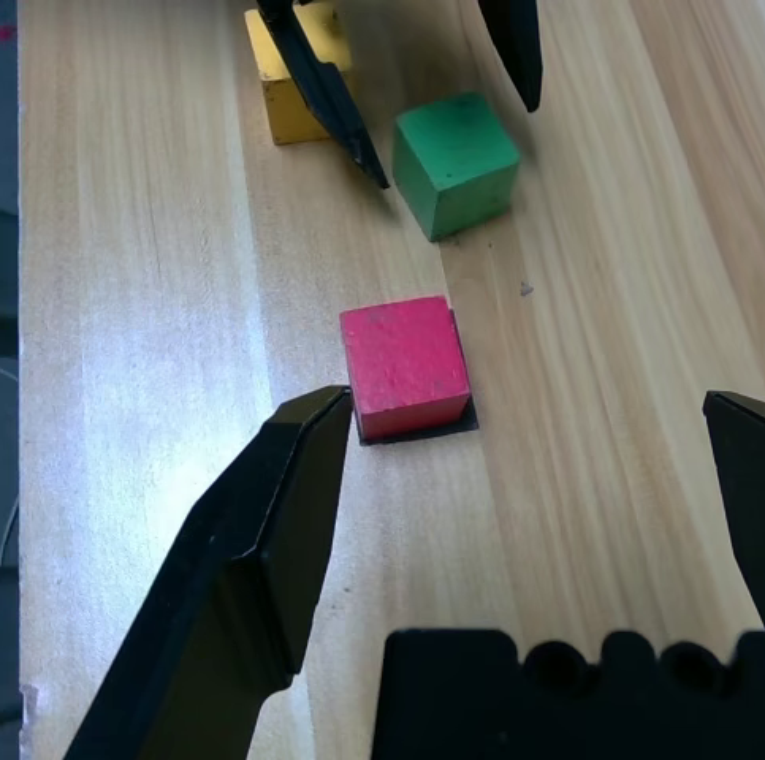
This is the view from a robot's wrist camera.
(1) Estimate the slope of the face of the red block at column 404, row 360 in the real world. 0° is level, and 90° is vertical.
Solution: 2 degrees
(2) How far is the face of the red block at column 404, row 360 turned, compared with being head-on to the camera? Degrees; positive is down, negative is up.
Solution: -19
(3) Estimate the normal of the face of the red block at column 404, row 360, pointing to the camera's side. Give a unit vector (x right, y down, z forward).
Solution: x=0.00, y=-0.30, z=-0.95
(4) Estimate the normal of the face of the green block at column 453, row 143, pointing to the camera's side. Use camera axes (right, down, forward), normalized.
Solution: x=0.01, y=-0.35, z=-0.94
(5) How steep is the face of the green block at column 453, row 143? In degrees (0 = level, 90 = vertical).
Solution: 1 degree
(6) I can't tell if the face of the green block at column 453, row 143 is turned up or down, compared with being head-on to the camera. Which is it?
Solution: up
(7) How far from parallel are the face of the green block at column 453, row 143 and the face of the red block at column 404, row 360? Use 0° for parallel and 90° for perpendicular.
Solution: 3 degrees
